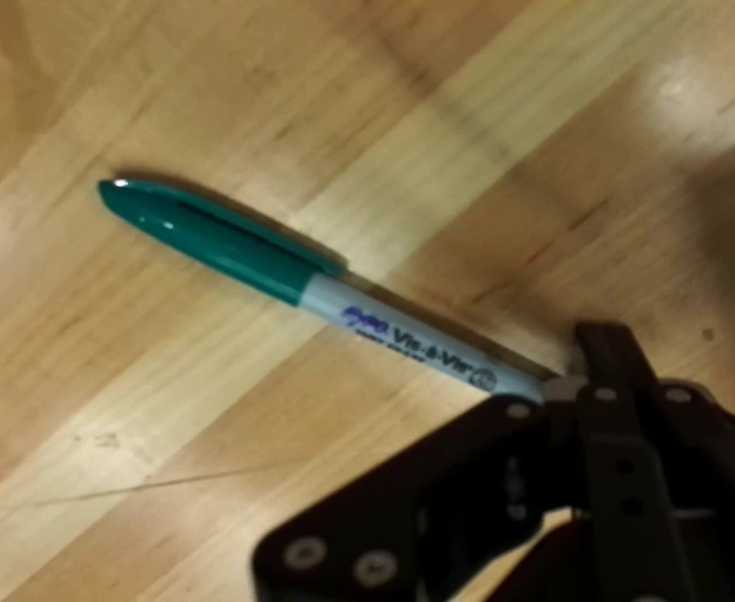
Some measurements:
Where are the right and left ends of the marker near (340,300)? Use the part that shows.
(540,403) and (102,177)
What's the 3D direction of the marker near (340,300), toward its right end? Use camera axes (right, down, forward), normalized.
x=0.88, y=0.47, z=0.02
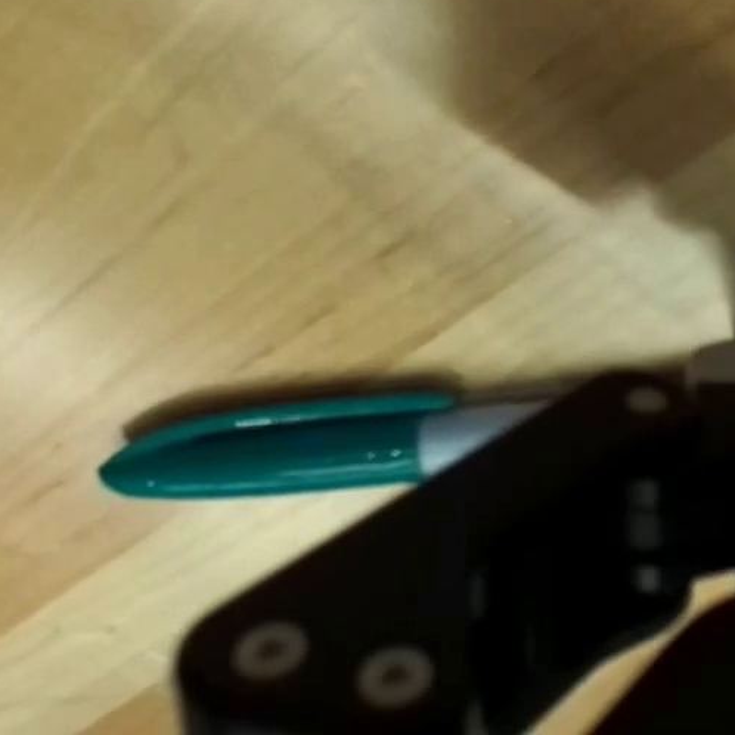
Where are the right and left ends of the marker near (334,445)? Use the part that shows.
(545,421) and (99,470)
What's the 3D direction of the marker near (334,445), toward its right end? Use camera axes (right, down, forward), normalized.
x=0.96, y=-0.09, z=-0.25
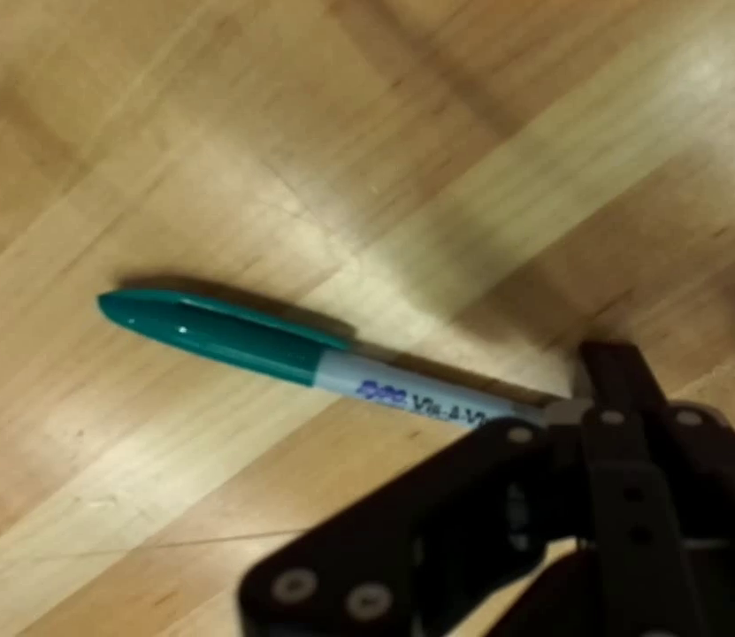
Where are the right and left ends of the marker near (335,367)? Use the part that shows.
(540,430) and (99,294)
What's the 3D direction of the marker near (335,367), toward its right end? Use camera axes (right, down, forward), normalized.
x=0.95, y=0.32, z=0.06
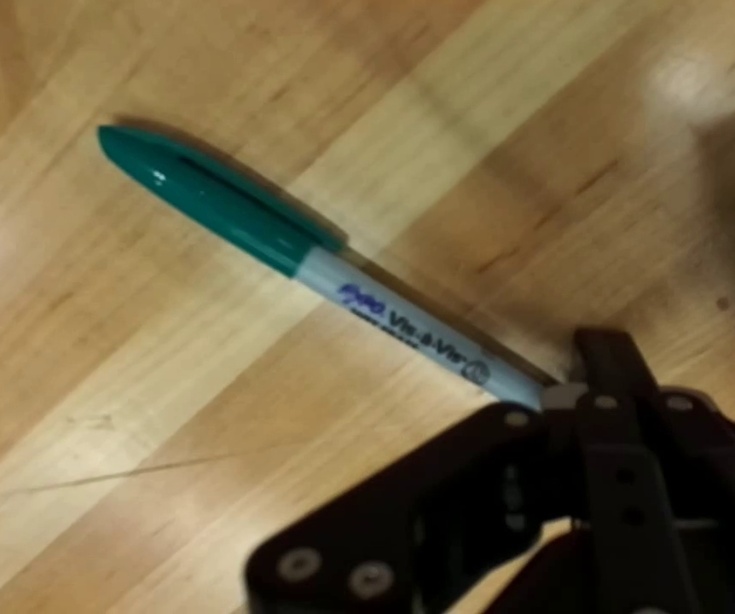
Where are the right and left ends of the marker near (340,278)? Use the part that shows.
(538,408) and (103,122)
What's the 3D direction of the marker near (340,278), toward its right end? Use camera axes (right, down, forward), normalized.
x=0.83, y=0.55, z=0.10
